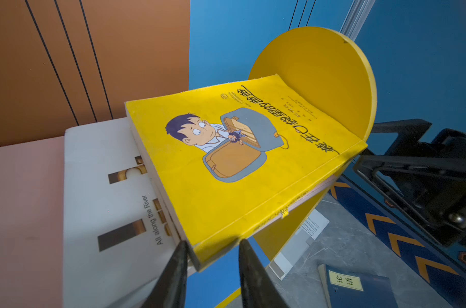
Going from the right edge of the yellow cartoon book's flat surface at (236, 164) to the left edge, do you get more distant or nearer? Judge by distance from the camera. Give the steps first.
Normal (right, down, forward): [0.24, -0.67, -0.70]
Result: Nearer

